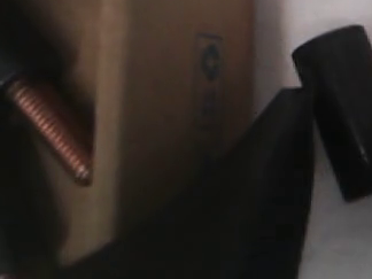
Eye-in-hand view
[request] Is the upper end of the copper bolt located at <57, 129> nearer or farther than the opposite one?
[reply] farther
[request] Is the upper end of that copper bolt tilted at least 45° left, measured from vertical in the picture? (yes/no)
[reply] no
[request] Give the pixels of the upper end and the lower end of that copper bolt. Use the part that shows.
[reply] <20, 76> and <94, 180>
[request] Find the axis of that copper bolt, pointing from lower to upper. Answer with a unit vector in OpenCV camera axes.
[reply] [-0.60, -0.77, 0.23]
